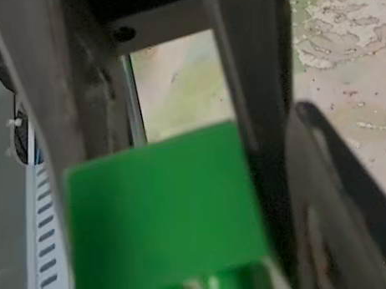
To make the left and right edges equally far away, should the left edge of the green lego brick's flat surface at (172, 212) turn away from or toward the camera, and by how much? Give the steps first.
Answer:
Normal (right, down, forward): (-0.10, -0.17, -0.98)
Result: turn it 7 degrees toward the camera
